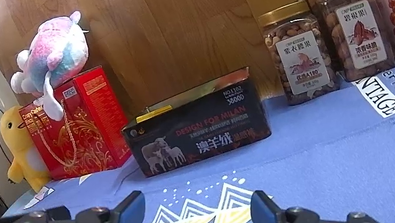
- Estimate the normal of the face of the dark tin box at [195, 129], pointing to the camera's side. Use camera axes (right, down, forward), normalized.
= x=-0.17, y=0.29, z=-0.94
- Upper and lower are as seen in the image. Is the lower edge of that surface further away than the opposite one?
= yes
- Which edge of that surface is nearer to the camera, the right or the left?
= right
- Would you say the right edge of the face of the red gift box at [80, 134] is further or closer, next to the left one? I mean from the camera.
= closer
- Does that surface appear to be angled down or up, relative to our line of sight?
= down
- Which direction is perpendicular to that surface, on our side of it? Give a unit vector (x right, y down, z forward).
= x=-0.23, y=0.33, z=-0.92
